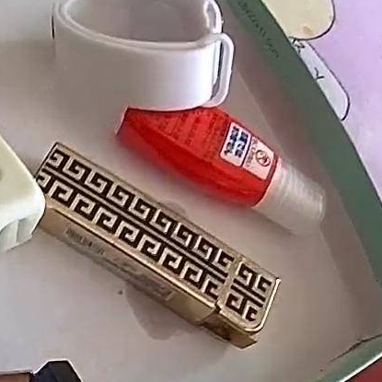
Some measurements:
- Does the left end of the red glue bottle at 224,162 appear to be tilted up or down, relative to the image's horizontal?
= Up.
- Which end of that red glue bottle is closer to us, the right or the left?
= Left.
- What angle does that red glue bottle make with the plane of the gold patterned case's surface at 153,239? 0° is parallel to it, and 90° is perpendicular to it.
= 0 degrees.
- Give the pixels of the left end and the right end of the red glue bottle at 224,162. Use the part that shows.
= 122,116 and 322,213
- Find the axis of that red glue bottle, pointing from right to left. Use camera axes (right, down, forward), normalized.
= x=-0.90, y=-0.39, z=-0.19
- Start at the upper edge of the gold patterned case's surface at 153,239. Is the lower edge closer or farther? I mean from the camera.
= Closer.
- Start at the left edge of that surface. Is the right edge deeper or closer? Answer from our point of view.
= Deeper.
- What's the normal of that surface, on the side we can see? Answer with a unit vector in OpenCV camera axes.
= x=0.36, y=-0.41, z=-0.84
